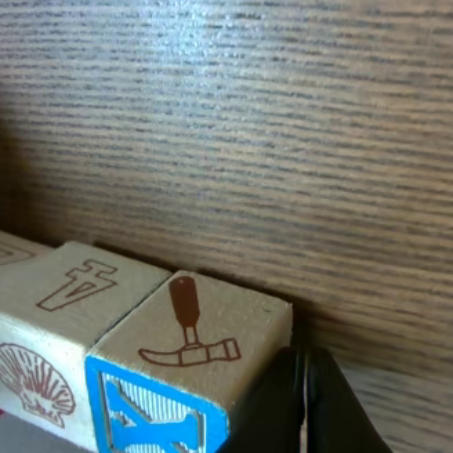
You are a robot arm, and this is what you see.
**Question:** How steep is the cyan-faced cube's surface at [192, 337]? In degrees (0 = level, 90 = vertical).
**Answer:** 82°.

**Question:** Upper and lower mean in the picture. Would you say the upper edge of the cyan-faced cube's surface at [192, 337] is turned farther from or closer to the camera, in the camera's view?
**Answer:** Farther from the camera.

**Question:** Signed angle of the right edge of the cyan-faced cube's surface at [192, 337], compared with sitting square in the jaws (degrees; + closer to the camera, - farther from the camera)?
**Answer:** -3

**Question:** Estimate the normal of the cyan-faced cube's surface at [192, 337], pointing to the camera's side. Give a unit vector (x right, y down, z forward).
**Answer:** (-0.02, -0.85, -0.52)

